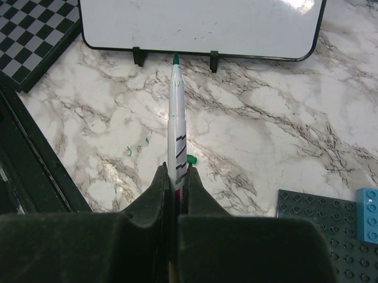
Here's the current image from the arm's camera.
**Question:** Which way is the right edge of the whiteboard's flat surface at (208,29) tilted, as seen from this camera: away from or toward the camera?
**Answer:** Toward.

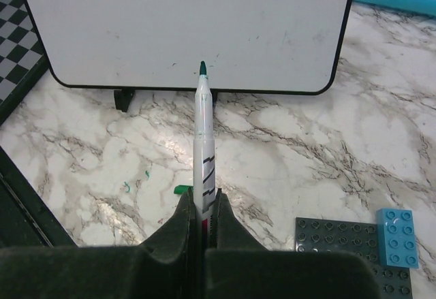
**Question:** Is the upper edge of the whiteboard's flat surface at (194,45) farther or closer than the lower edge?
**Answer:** Closer.

